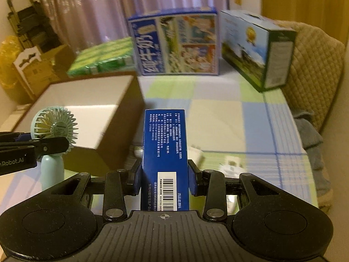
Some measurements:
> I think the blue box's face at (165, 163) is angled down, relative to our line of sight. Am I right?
no
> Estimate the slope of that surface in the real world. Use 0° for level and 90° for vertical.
16°
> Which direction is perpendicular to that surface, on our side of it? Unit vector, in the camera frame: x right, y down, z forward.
x=0.04, y=-0.46, z=-0.89
